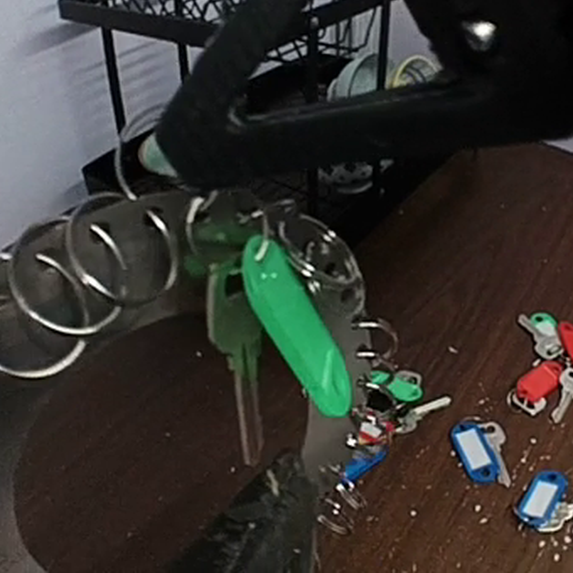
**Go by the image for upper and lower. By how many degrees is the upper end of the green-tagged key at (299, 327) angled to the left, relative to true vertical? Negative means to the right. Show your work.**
Ends: upper (249, 238); lower (352, 413)
Axis, lower to upper (right, down, forward): [-0.45, -0.81, -0.37]
Up: [-0.10, -0.74, -0.67]
Result: 22

